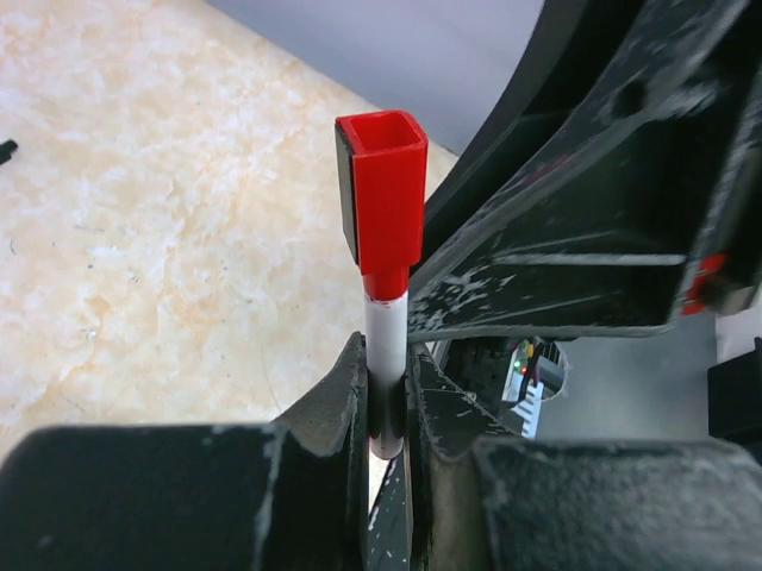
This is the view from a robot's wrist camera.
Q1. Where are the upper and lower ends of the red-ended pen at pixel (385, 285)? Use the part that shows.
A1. (381, 111) and (389, 458)

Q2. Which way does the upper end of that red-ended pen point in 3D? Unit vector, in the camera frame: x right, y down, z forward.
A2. (-0.02, -0.66, -0.75)

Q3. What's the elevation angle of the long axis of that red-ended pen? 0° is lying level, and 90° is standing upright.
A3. 67°.

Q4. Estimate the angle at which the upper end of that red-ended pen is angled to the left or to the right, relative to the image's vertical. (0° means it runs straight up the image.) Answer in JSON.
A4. {"direction": "left", "degrees": 1}

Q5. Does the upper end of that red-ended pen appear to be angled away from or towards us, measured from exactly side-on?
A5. Towards.

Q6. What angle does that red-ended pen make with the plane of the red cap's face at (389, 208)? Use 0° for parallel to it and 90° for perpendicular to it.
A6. 4°.

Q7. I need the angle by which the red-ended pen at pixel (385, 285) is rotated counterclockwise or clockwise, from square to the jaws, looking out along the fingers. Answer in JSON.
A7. {"direction": "none", "degrees": 0}

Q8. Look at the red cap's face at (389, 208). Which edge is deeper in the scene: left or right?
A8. The right edge.

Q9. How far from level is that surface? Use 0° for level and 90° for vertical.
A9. 72°.

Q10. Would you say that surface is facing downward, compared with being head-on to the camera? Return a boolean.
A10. True

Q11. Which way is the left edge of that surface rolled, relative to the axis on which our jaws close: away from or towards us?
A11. Towards.

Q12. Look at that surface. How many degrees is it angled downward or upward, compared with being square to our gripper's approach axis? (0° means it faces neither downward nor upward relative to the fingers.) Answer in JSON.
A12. {"direction": "up", "degrees": 5}

